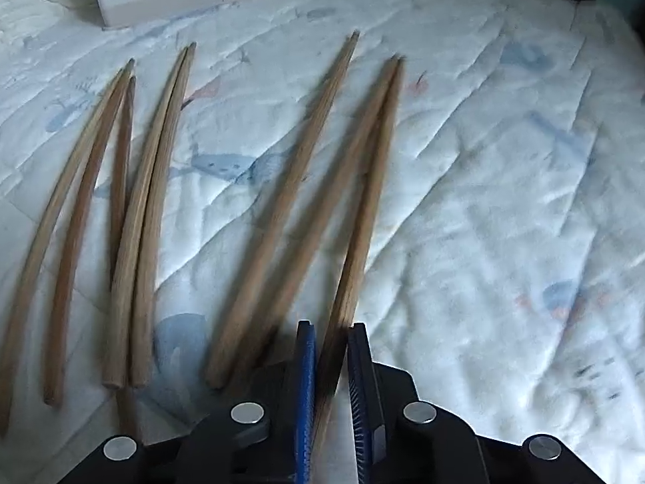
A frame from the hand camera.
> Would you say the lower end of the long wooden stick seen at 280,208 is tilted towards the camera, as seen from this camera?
yes
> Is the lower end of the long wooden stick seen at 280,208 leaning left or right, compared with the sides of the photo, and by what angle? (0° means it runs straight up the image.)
left by 22°
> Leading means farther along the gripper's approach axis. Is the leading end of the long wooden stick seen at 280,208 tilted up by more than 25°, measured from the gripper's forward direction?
yes
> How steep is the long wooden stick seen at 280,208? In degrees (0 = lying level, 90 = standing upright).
0°
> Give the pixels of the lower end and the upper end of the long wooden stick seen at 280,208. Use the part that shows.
212,387 and 356,31
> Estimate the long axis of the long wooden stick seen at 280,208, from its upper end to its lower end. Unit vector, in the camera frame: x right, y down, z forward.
x=-0.25, y=0.80, z=-0.55
